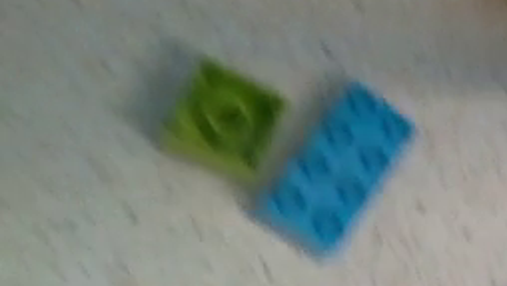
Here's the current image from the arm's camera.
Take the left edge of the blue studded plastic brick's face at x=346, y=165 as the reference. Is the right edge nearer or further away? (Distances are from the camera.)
further away

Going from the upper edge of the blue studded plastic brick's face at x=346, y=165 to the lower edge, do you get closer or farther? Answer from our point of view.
closer

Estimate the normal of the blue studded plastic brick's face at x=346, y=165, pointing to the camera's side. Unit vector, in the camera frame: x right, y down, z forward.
x=0.19, y=-0.29, z=-0.94

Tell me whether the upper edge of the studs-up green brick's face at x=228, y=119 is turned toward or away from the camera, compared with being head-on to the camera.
away from the camera

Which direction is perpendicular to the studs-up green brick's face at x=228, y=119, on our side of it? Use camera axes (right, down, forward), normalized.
x=0.18, y=-0.19, z=-0.97

